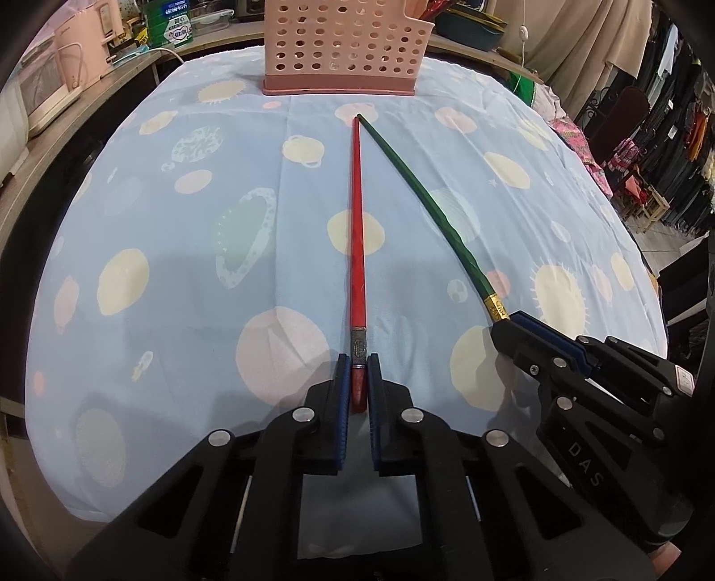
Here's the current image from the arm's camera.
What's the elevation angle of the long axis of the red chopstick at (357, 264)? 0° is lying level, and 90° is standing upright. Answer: 1 degree.
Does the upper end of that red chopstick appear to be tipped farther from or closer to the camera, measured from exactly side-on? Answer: Farther from the camera.
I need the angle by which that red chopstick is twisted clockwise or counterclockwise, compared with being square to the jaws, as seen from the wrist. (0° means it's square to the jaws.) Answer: Counterclockwise by 1 degree.
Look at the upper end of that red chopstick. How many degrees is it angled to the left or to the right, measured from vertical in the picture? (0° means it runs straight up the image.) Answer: To the left by 1 degree.
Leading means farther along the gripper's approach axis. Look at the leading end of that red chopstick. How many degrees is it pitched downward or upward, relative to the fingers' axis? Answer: Upward by 48 degrees.
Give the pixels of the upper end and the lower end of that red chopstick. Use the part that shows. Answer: (355, 117) and (359, 412)
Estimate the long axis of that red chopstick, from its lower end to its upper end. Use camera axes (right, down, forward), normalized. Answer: (-0.01, -0.89, 0.45)
